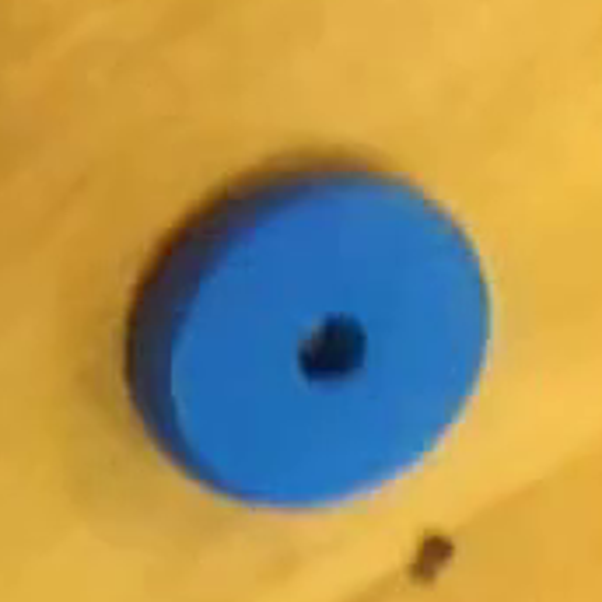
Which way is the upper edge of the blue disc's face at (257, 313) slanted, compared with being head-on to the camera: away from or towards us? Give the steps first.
Normal (right, down, forward): x=0.45, y=0.18, z=-0.88
Result: Towards.
